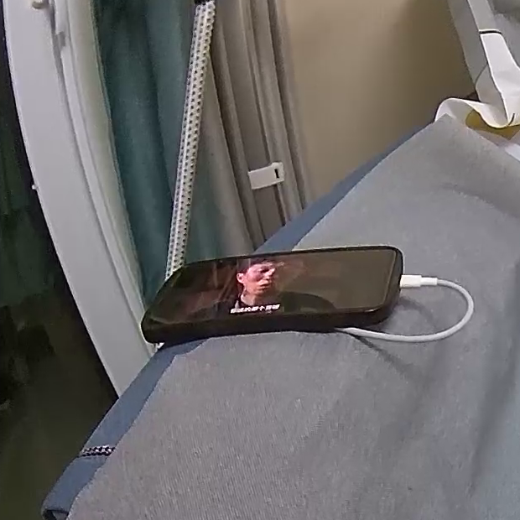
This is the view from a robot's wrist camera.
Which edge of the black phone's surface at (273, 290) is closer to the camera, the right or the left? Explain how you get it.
Normal (right, down, forward): (-0.19, -0.87, -0.46)
Result: Right
